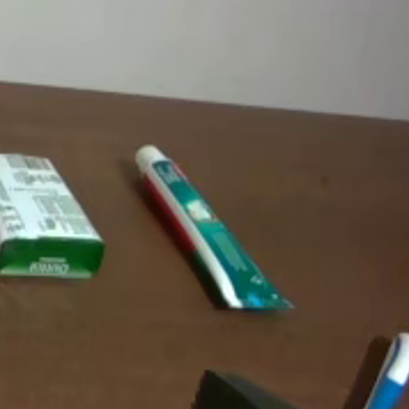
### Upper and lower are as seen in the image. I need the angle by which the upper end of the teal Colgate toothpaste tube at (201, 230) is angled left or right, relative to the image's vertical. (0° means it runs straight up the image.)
Left by 36°

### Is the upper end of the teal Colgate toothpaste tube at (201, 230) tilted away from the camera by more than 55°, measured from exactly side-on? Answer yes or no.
No

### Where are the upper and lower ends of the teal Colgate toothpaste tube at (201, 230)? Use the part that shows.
(142, 148) and (266, 319)

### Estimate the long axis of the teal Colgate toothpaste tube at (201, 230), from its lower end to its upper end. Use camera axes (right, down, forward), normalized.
x=-0.42, y=-0.62, z=0.66

